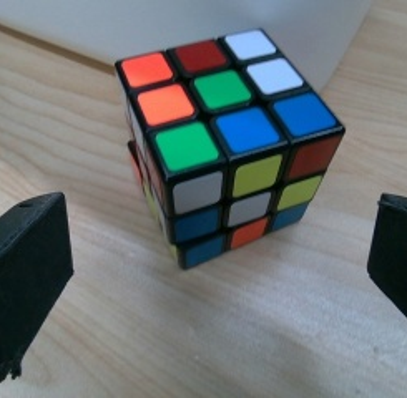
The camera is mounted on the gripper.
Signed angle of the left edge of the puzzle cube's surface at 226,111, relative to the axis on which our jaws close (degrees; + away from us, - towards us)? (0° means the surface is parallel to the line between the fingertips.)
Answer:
1
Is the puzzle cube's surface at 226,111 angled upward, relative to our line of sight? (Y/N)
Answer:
Y
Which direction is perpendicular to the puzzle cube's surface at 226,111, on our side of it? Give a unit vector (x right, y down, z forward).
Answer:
(0.02, -0.54, -0.84)
